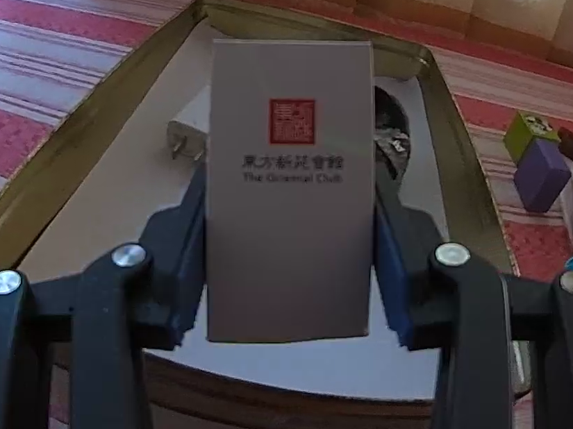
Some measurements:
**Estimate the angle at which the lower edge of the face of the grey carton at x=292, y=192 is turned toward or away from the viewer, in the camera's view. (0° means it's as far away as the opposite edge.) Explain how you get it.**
Normal (right, down, forward): (0.05, 0.14, -0.99)
Result: Away by 5 deg

